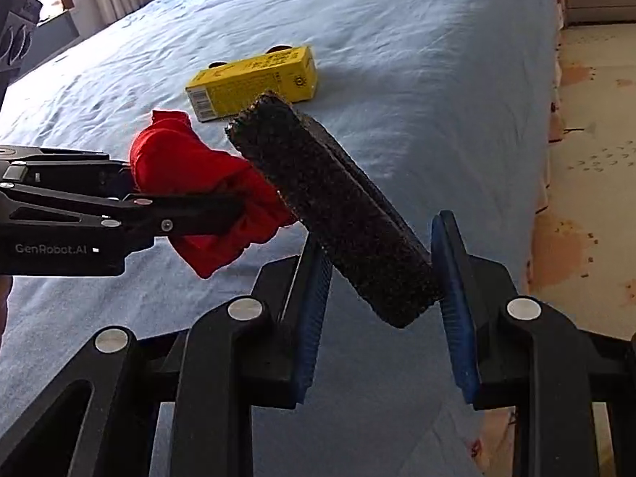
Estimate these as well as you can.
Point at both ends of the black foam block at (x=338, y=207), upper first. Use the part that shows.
(x=251, y=102) and (x=428, y=309)
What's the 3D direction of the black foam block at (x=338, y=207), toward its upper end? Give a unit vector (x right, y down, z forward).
[-0.64, -0.76, 0.00]
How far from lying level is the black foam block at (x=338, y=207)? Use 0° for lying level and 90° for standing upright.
47°
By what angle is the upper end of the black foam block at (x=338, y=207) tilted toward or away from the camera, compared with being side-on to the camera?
2° away
